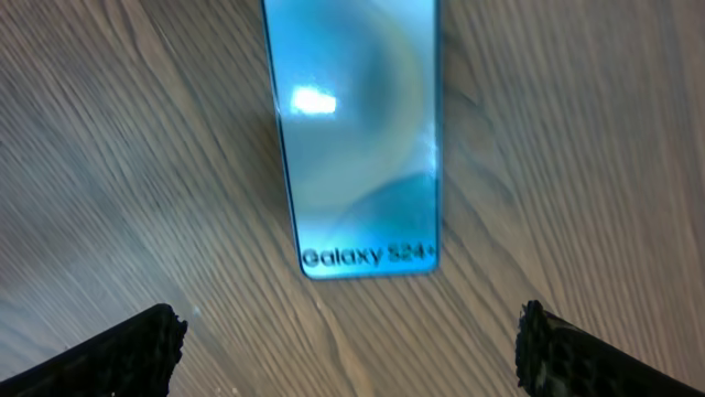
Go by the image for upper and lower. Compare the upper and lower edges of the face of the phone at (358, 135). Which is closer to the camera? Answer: upper
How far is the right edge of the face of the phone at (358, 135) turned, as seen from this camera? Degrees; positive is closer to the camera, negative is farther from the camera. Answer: 1
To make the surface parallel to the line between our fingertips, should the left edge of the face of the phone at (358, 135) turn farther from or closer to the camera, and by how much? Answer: turn it 1° closer to the camera
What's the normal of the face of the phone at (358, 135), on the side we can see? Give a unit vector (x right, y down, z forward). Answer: x=-0.03, y=0.33, z=-0.94
